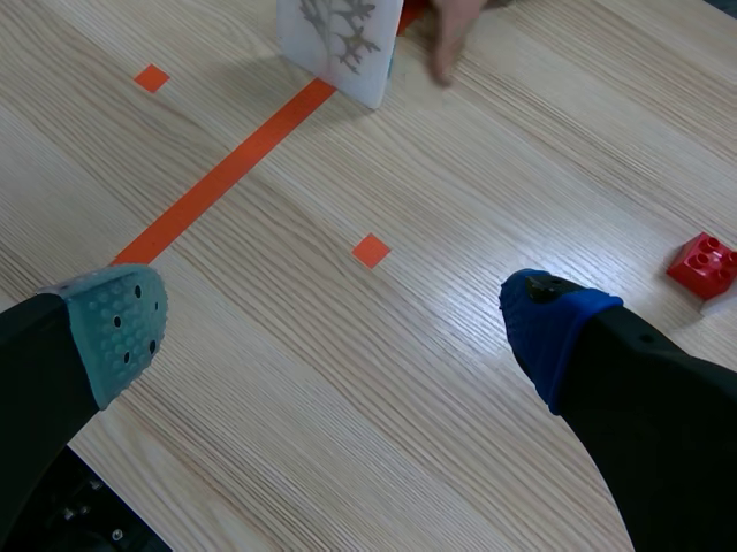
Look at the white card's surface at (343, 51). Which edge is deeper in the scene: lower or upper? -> lower
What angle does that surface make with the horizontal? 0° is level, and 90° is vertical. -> 86°
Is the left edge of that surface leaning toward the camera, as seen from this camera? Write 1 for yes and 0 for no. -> 0
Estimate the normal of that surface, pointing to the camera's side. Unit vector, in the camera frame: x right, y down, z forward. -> [-0.52, 0.77, -0.37]
